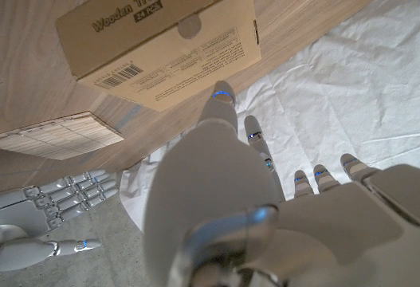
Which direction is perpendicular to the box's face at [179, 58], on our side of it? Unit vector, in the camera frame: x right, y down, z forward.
x=0.35, y=0.92, z=-0.18
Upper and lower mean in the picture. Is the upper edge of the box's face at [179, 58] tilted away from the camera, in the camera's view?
no
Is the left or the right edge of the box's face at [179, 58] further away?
the right edge
